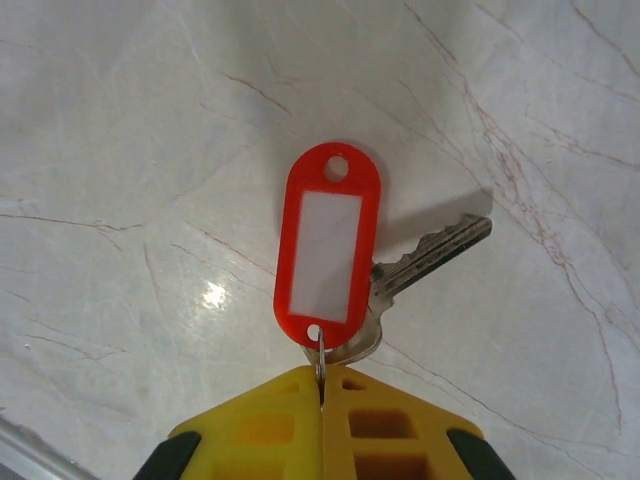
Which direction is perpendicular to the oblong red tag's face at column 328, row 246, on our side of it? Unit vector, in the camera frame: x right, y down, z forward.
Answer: (-0.18, 0.06, -0.98)
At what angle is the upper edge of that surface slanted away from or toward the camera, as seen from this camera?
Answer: 4 degrees toward the camera
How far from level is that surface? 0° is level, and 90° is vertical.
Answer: 8 degrees
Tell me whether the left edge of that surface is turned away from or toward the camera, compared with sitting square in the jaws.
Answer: away from the camera
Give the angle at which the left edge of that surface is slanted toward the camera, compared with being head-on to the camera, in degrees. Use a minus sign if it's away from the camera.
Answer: -9
